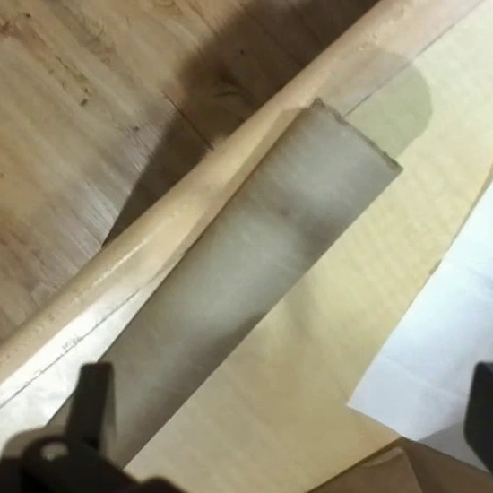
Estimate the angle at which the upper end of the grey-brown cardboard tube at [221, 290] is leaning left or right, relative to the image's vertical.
Right by 40°.

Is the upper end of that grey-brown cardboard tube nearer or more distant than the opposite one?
Nearer.

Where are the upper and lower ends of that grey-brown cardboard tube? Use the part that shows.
[356, 129] and [93, 443]

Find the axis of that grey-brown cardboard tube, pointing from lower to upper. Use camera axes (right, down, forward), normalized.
(0.58, -0.71, -0.40)

